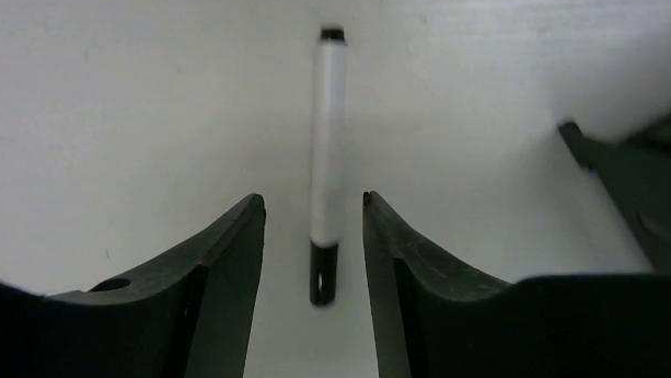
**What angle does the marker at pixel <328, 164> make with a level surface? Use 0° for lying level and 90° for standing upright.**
4 degrees

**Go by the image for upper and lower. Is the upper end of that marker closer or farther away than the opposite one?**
closer

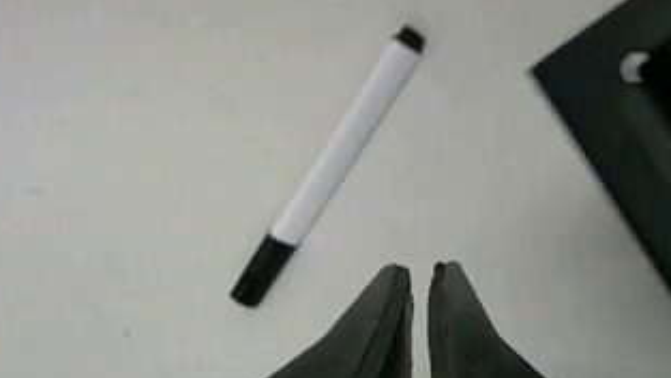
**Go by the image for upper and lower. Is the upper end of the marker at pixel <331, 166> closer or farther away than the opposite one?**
closer

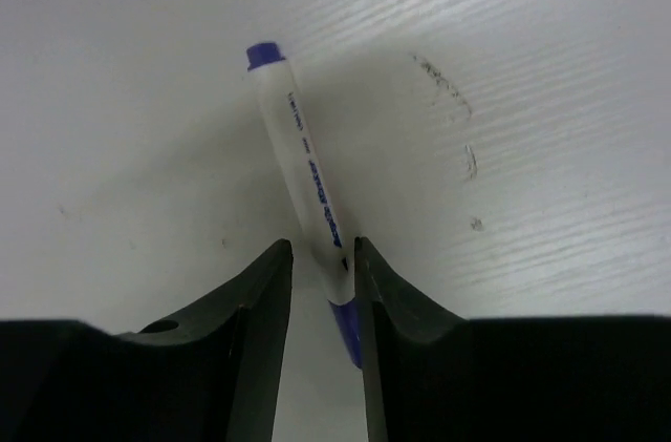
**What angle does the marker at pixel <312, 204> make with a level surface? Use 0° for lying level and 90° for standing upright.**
3 degrees

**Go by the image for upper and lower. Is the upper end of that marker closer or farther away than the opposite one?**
closer

